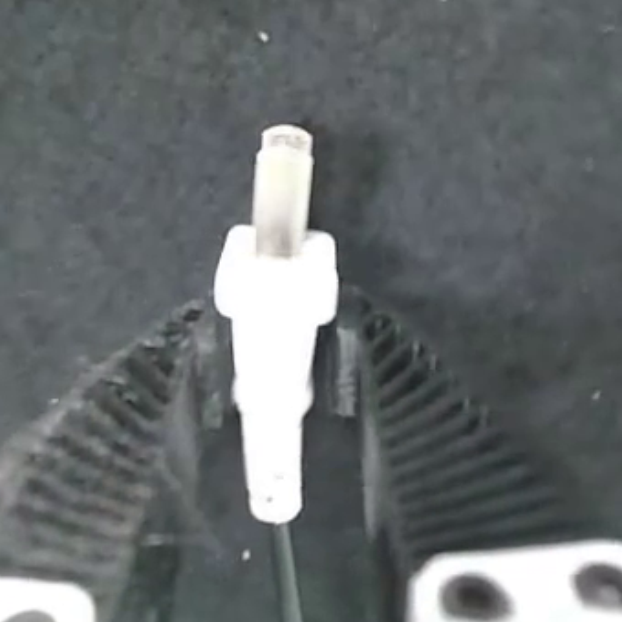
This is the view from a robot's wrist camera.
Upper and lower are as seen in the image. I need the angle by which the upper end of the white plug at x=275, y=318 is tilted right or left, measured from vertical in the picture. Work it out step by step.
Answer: Ends: upper x=281, y=126; lower x=268, y=524
Result: 2° right
